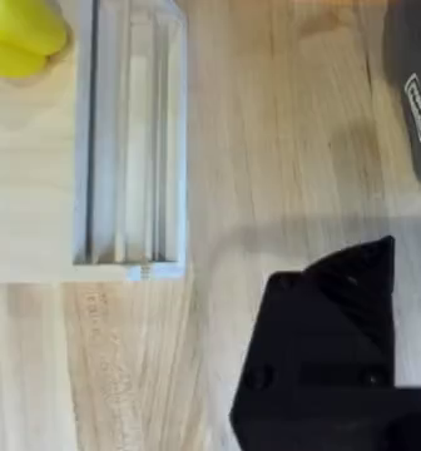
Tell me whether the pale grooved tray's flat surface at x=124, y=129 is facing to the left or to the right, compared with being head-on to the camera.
To the right.
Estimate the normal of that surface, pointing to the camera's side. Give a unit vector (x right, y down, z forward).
x=0.59, y=0.00, z=-0.81
